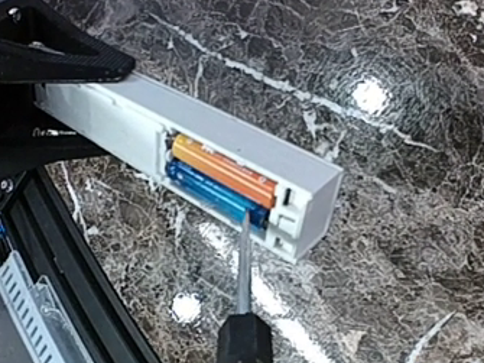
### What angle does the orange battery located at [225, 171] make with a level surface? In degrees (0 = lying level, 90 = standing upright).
7 degrees

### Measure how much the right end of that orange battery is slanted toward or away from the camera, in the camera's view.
28 degrees toward

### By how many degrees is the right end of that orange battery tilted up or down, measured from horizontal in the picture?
29 degrees down

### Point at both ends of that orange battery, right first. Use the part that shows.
[277, 200] and [173, 141]

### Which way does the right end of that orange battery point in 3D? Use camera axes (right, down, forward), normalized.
(0.79, 0.44, -0.42)

